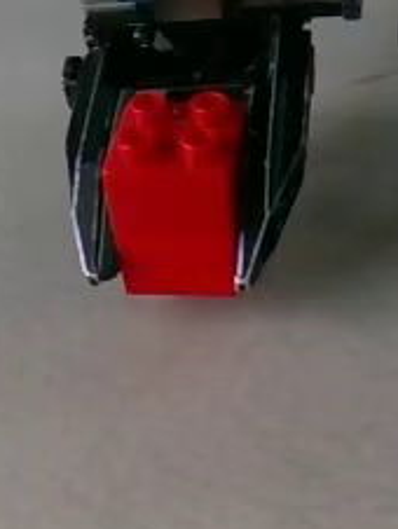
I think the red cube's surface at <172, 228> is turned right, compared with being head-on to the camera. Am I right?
no

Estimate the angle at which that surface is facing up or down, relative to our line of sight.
down by 31 deg

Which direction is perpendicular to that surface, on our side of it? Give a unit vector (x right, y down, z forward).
[-0.16, 0.54, -0.83]

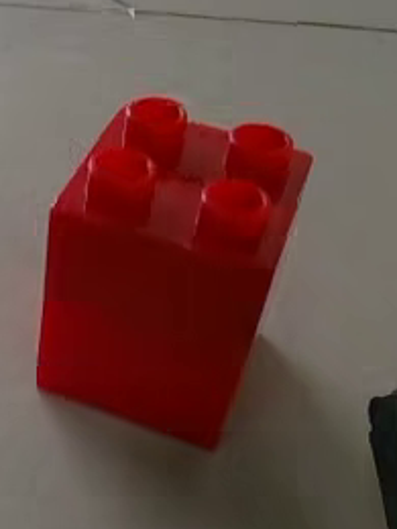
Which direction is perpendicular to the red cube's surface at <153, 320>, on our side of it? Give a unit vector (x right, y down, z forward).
[-0.22, 0.52, -0.83]

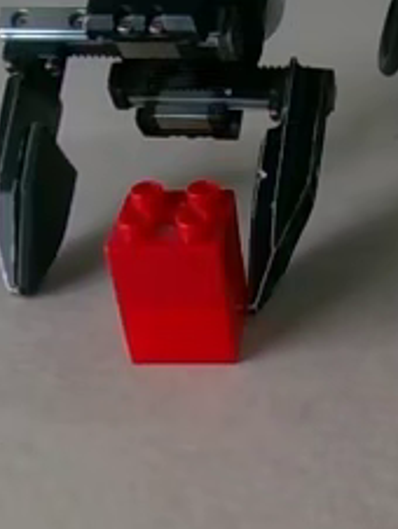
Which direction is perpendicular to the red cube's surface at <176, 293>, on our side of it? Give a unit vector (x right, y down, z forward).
[-0.12, 0.51, -0.85]

